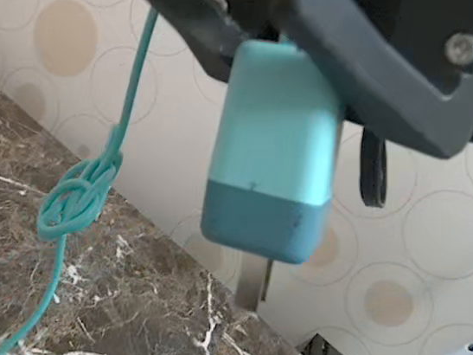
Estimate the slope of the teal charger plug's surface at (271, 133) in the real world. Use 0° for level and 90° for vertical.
79 degrees
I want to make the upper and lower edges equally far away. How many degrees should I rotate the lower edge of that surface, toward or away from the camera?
Turn it 7 degrees away from the camera
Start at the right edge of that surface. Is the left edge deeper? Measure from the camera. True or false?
True
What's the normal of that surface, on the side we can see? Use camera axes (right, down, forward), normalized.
[-0.20, -0.06, -0.98]
